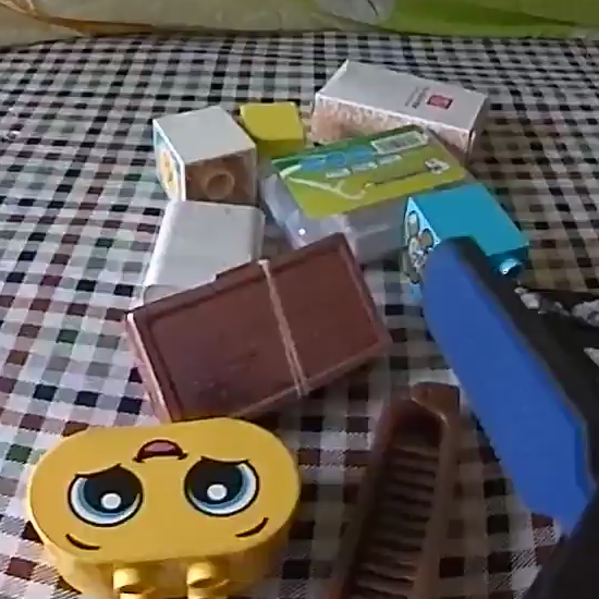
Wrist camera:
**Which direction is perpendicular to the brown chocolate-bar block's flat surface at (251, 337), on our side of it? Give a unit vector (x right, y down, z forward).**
x=0.37, y=-0.17, z=-0.92

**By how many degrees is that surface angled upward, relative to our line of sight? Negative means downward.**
7

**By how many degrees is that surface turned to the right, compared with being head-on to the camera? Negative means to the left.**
18

